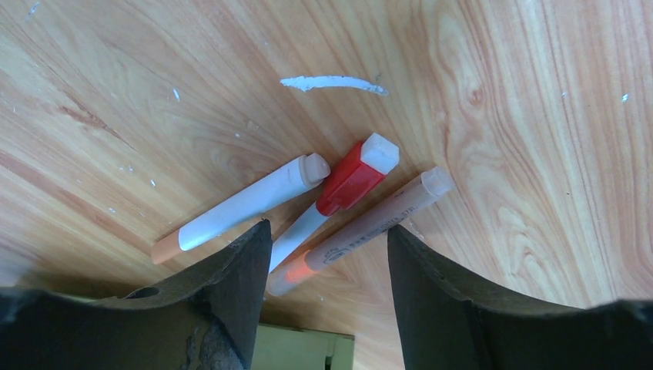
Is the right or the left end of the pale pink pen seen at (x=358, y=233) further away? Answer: The left end.
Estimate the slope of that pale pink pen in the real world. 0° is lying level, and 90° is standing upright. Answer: 2°.
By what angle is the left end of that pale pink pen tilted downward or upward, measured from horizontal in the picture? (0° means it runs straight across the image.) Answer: Downward by 32°.
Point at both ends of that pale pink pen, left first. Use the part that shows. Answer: (x=267, y=290) and (x=449, y=175)
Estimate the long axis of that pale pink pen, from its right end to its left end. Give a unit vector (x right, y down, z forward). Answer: [-0.63, 0.52, 0.58]
